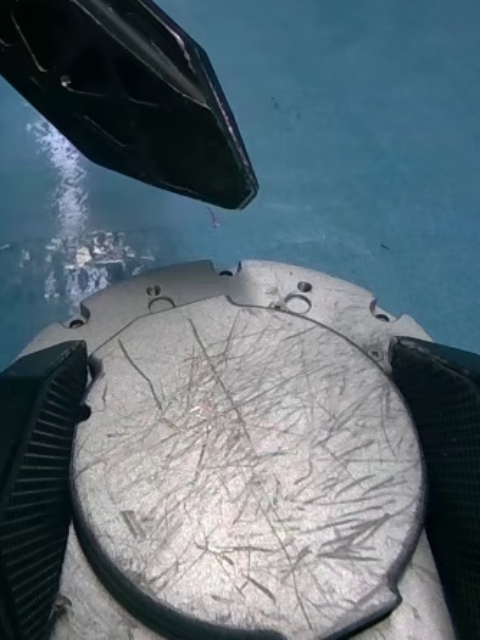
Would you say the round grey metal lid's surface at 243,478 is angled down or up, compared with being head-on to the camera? up
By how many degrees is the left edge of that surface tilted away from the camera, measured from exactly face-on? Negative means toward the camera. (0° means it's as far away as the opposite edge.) -2
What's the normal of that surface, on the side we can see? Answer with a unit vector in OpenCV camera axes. x=0.03, y=-0.69, z=-0.73
